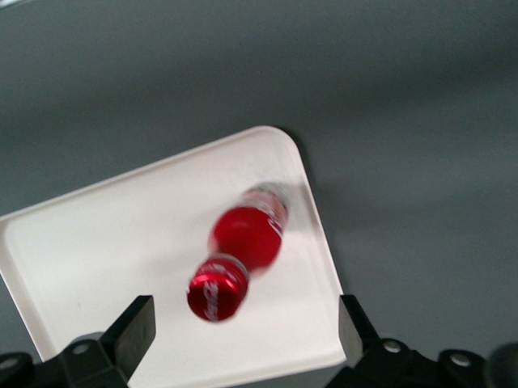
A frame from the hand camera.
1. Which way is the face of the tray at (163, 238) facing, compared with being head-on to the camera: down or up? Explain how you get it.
Normal (right, down, forward): x=-0.12, y=0.18, z=-0.98
Result: down
